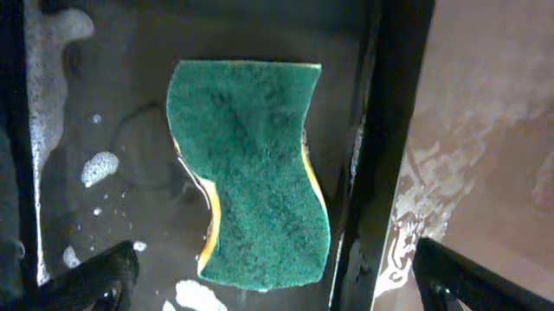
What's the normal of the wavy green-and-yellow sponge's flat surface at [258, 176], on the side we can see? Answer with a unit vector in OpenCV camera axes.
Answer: x=0.09, y=0.19, z=-0.98
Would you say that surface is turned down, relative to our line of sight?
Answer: yes
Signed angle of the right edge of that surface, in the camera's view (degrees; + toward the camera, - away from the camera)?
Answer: -2
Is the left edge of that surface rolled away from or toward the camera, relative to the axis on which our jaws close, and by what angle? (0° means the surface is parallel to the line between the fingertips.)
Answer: toward the camera by 6°
